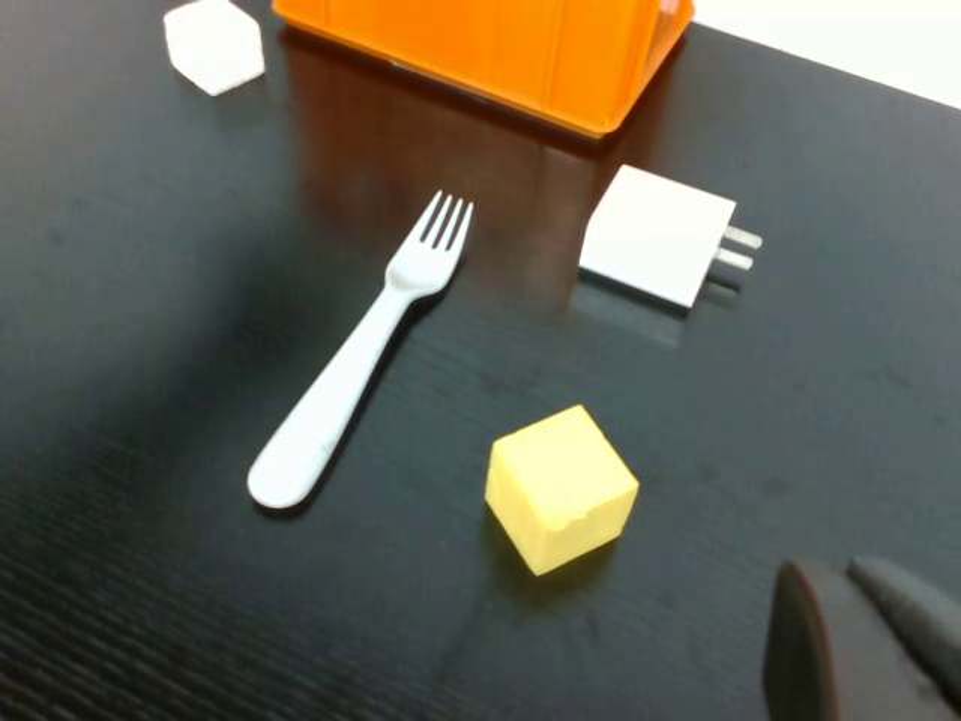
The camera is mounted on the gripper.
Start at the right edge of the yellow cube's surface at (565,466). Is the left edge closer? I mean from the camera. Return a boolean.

True

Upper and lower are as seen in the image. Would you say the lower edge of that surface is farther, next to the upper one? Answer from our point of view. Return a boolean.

False

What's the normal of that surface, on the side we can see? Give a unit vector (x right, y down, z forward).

x=0.07, y=-0.59, z=-0.80

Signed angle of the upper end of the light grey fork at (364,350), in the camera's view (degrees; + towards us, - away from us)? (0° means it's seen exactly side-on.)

-37

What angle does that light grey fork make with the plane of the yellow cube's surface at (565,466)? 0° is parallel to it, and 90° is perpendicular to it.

4 degrees

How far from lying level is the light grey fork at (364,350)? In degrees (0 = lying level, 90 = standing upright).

2 degrees

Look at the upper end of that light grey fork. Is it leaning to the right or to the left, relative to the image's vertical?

Right

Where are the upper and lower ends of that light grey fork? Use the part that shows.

(467,199) and (259,503)

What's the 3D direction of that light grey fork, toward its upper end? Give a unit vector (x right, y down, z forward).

x=0.38, y=-0.68, z=0.62

